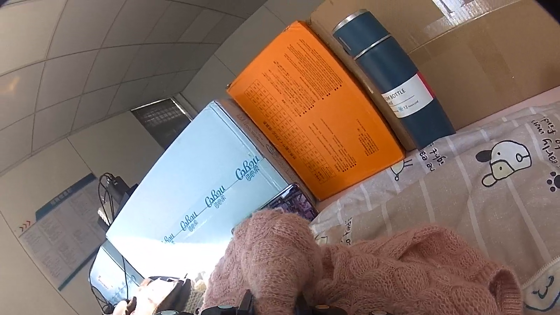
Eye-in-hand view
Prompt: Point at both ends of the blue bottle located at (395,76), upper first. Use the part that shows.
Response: (348,16) and (434,143)

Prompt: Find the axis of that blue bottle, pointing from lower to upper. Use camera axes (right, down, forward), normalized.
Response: (-0.61, -0.78, -0.10)

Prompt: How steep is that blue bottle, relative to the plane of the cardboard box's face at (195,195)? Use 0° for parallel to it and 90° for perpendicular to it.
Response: 3°

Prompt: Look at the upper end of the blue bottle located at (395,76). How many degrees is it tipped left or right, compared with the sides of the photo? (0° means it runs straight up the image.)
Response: 34° left

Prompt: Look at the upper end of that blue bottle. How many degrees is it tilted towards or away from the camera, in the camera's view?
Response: 5° towards the camera

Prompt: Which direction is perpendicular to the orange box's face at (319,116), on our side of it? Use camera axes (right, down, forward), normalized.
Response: (-0.42, 0.40, -0.82)

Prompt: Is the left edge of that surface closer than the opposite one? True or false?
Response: false

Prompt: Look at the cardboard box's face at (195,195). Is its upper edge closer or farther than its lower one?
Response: closer

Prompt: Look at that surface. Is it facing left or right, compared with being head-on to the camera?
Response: left

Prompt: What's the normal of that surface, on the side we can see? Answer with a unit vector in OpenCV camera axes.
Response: (-0.17, 0.19, -0.97)

